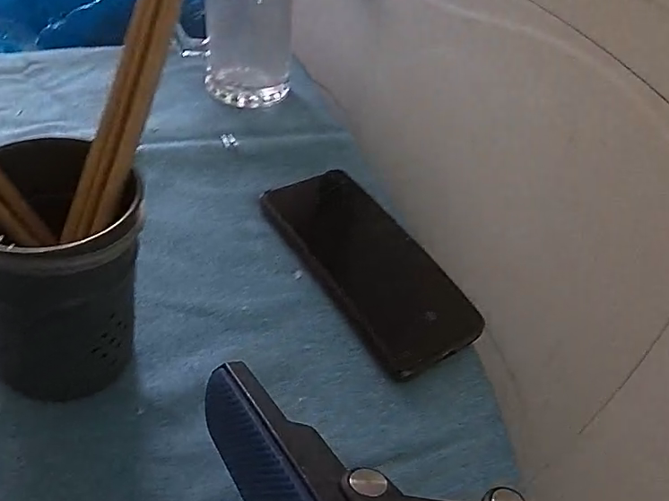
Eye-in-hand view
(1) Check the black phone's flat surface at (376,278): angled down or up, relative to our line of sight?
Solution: Up
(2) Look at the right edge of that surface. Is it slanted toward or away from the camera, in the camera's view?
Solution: Away
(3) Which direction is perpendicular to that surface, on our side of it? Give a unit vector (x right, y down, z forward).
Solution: [0.19, -0.72, -0.66]
